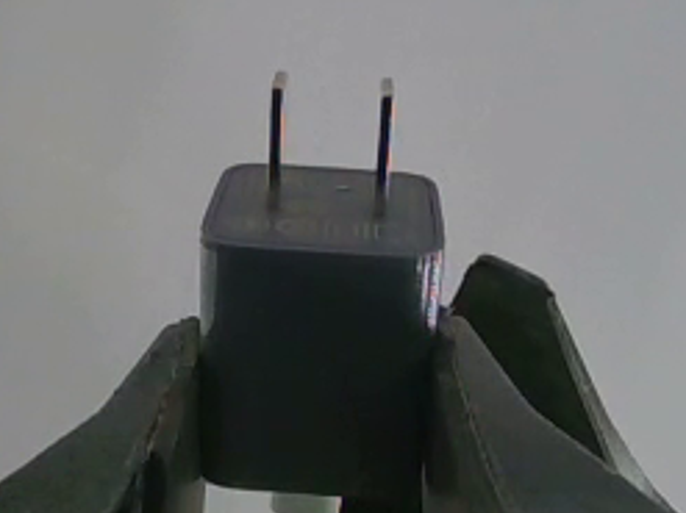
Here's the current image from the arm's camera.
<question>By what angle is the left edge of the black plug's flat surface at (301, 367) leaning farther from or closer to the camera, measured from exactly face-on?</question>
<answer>0°</answer>
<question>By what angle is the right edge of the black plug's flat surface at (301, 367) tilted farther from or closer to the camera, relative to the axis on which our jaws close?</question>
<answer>1° farther from the camera</answer>
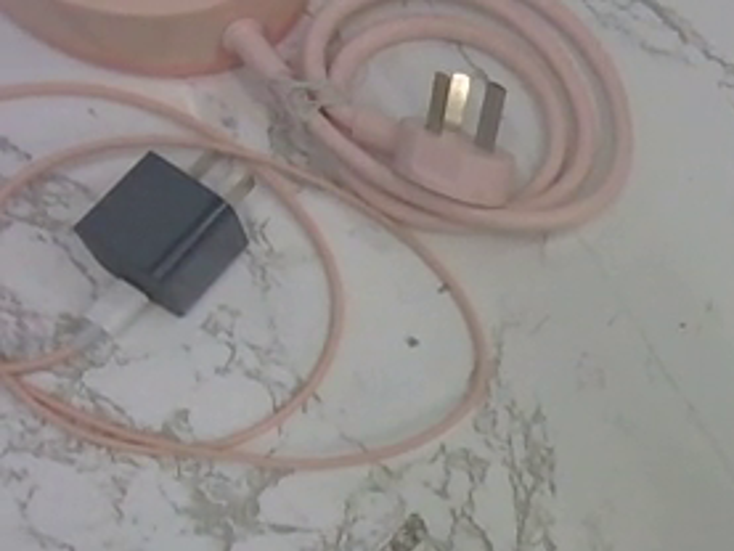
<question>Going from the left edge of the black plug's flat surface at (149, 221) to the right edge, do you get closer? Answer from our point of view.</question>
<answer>yes</answer>
